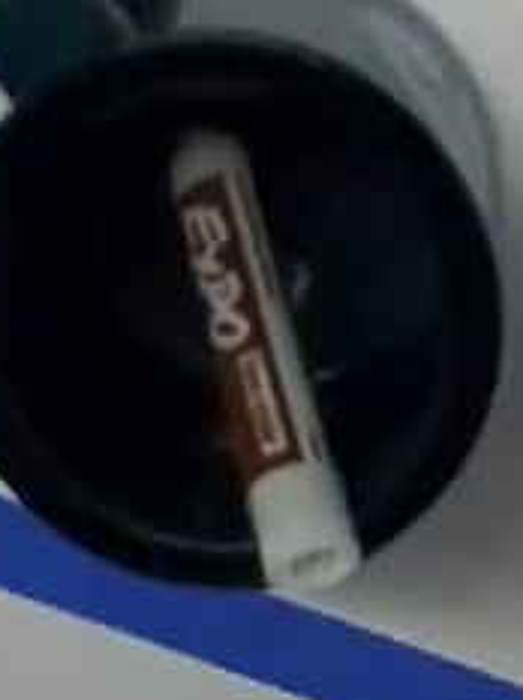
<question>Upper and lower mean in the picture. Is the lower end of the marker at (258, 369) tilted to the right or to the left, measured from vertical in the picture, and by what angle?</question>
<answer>to the right by 15 degrees</answer>
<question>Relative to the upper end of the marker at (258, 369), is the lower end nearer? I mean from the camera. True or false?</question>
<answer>true</answer>
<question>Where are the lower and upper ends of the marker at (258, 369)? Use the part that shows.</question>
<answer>(316, 592) and (195, 130)</answer>
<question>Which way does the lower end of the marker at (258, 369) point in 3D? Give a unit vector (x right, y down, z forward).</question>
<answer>x=0.22, y=0.82, z=-0.54</answer>
